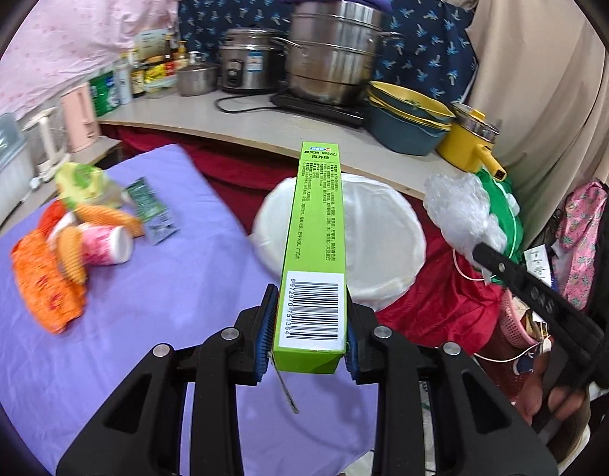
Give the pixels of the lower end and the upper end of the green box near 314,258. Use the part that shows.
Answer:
306,373 and 321,142
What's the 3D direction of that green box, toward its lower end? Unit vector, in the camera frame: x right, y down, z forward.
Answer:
x=-0.08, y=0.78, z=-0.62
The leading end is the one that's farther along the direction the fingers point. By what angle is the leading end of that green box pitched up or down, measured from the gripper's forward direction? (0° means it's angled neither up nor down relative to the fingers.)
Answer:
up by 34 deg
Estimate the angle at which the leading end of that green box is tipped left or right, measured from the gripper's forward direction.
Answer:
right by 6 deg
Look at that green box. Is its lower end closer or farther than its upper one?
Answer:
closer
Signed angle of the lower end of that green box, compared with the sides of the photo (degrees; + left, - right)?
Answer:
4
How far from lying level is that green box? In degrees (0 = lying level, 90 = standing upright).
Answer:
5 deg
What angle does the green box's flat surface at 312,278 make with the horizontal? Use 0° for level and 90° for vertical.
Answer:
10 deg
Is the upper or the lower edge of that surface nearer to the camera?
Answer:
lower
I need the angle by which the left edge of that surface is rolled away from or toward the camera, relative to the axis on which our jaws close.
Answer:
away by 1 deg
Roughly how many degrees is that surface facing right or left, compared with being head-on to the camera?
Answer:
right by 2 deg
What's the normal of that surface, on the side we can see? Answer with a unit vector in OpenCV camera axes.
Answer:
x=0.00, y=-0.62, z=-0.79
